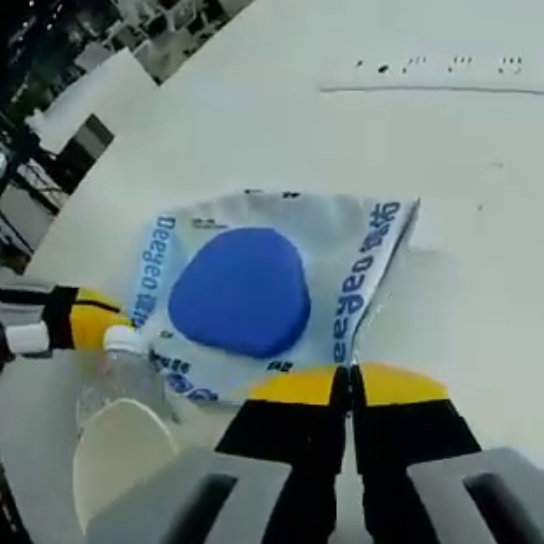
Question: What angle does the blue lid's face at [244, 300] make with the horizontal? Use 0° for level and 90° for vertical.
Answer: 5 degrees

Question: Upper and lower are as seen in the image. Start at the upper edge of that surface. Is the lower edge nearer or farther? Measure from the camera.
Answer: nearer

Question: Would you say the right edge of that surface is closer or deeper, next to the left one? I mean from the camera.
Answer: closer

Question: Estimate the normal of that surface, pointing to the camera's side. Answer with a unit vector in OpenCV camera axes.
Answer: (-0.55, -0.40, -0.74)

